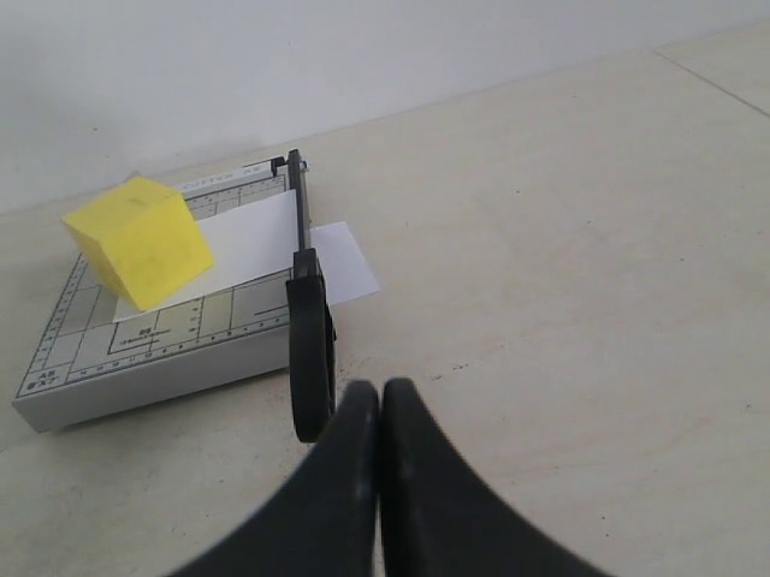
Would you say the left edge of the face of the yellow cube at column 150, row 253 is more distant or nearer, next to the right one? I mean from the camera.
nearer

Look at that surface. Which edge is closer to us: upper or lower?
upper

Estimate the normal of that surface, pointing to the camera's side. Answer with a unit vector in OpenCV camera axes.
[0.72, 0.29, -0.63]

